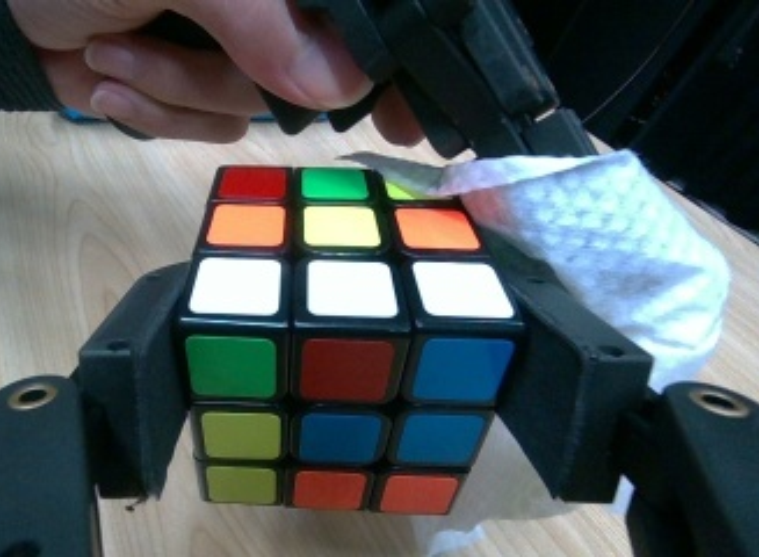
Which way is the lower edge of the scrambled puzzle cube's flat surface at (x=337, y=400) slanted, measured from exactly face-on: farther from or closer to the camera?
Farther from the camera.

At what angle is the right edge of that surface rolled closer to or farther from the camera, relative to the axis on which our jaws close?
Closer to the camera by 1°.

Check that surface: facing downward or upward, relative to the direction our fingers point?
Downward.

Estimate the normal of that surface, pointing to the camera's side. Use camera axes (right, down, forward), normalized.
[0.14, 0.58, -0.80]

